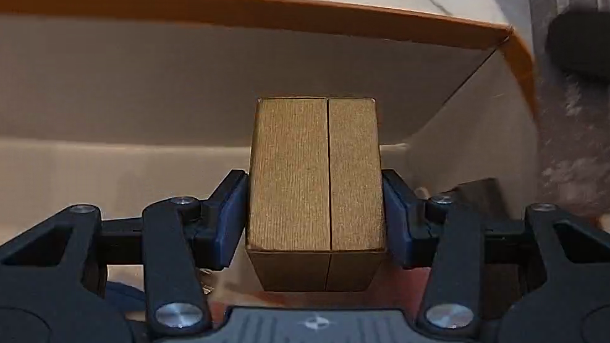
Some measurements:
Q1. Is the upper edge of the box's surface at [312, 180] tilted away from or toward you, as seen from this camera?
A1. Away

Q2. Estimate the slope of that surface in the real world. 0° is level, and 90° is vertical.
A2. 20 degrees

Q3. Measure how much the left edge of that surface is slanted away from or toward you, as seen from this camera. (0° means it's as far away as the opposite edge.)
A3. 1 degree away

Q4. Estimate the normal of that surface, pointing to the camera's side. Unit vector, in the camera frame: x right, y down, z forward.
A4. (-0.03, -0.42, -0.91)

